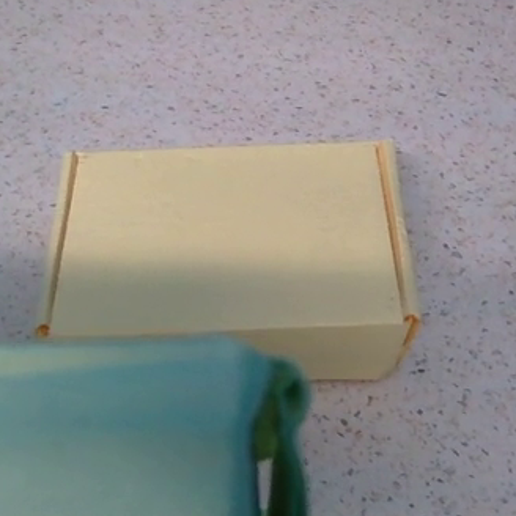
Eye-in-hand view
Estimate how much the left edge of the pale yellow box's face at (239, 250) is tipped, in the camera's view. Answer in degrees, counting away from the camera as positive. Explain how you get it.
Normal (right, down, forward): x=-0.03, y=-0.61, z=-0.79
Result: 4

